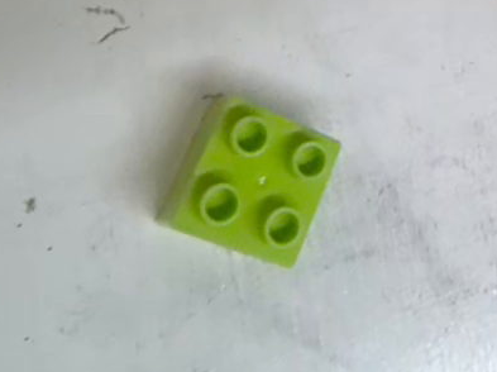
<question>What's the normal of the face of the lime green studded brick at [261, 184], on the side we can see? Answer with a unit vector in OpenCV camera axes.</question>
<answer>[0.24, 0.07, -0.97]</answer>
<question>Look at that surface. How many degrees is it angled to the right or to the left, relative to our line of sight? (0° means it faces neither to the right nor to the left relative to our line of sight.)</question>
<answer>15° to the right</answer>
